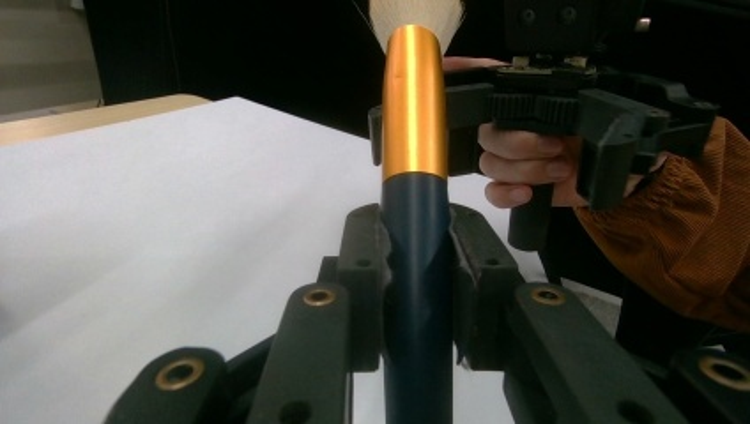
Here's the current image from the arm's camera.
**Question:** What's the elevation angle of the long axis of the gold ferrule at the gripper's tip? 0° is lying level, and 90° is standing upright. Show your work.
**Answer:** Ends: upper <414, 25>; lower <417, 179>
Axis, lower to upper (right, down, forward): (0.02, -0.95, 0.31)
Up: (0.21, -0.86, -0.47)
Result: 42 deg

